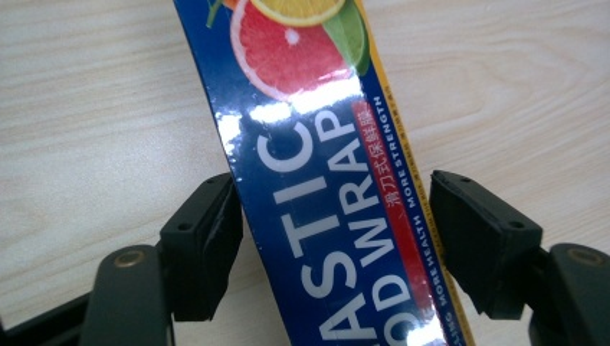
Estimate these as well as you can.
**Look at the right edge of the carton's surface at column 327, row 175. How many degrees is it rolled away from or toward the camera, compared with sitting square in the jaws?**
Away from the camera by 2°

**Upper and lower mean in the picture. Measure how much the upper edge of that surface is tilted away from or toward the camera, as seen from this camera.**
0°

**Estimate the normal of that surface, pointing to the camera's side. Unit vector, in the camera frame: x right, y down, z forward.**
[0.03, -0.02, -1.00]

